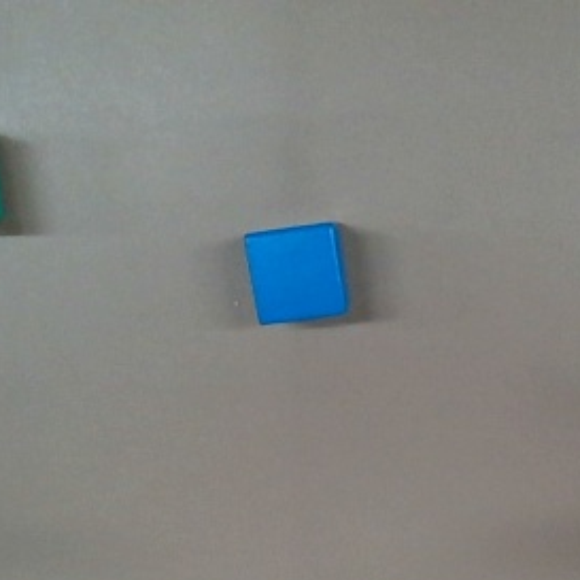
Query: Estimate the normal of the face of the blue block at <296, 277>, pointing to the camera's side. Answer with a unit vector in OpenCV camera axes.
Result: (-0.14, 0.12, -0.98)
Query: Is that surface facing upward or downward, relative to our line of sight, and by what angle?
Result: 6° downward
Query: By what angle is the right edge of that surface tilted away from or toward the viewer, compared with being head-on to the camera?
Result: 8° toward the viewer
